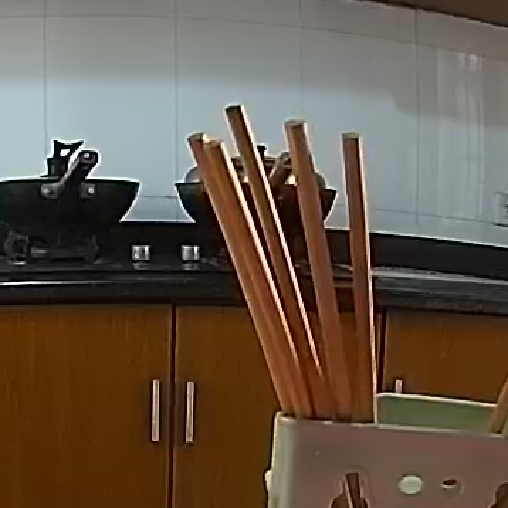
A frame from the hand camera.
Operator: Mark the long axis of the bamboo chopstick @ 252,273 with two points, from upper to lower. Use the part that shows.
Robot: 200,133 and 298,416
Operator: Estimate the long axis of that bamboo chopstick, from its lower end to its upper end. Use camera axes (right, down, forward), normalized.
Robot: [-0.28, -0.88, -0.39]
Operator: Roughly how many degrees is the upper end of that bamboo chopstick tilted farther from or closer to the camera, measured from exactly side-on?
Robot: Closer to the camera by 25 degrees.
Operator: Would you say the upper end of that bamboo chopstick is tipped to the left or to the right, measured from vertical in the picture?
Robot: To the left.
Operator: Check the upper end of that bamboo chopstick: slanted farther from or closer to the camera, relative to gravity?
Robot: Closer to the camera.
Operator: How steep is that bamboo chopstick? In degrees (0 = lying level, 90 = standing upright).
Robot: 61 degrees.
